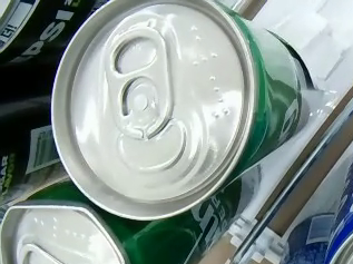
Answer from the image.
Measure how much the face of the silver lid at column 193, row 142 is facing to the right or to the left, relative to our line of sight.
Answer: 19° to the left
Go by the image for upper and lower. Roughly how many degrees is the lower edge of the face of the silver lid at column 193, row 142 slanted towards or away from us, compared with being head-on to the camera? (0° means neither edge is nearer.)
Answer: 6° away from us
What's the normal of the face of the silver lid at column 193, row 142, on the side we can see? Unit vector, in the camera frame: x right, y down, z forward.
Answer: x=-0.37, y=0.08, z=-0.93
